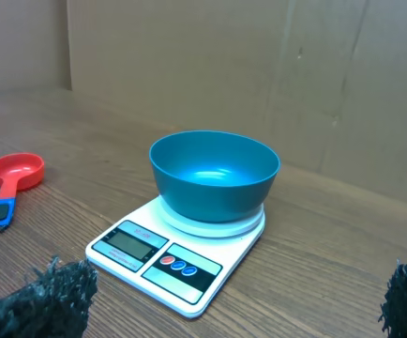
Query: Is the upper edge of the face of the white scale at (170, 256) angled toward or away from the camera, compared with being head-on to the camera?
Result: away
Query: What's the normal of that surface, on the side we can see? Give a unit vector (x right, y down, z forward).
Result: [0.02, -0.85, -0.53]
